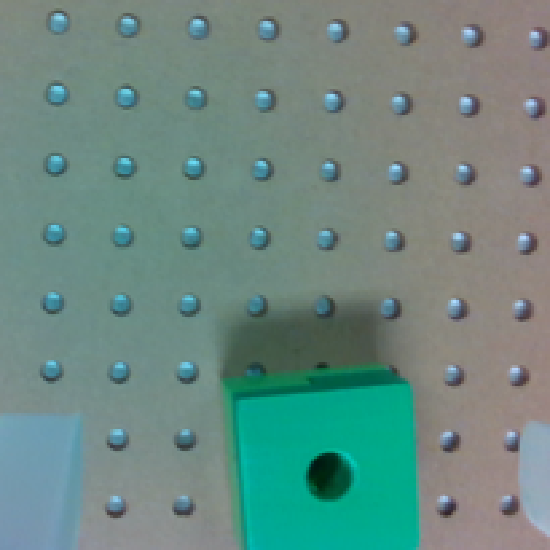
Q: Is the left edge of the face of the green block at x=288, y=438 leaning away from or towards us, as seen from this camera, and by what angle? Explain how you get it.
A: Normal (right, down, forward): [0.25, 0.13, -0.96]
Result: towards us by 16 deg
